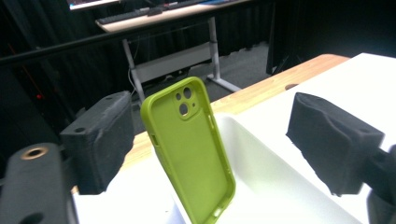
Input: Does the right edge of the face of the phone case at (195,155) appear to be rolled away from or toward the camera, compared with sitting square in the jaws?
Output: Away
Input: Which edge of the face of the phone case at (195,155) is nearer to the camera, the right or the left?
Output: Left
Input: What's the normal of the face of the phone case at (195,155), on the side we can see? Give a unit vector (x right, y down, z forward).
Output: (0.71, 0.00, -0.71)
